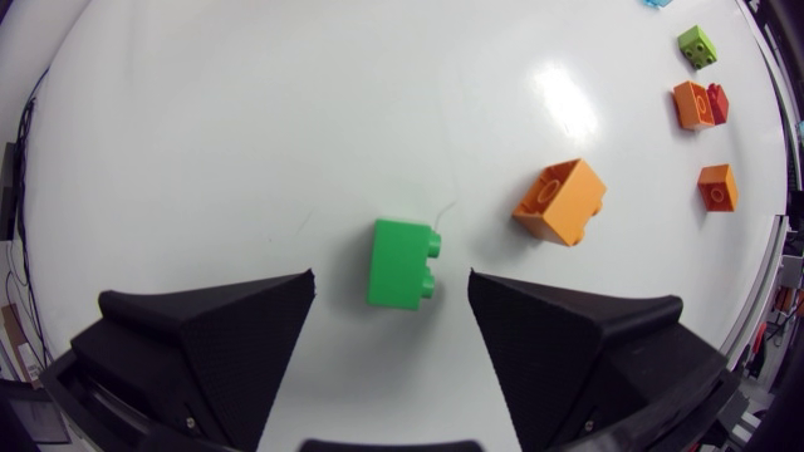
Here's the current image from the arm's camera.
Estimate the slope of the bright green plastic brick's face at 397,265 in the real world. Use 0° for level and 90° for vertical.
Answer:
2 deg
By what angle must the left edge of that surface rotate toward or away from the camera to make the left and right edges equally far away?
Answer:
Turn it 1 deg away from the camera
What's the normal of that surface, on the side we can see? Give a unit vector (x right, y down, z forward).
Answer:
(0.03, 0.05, -1.00)
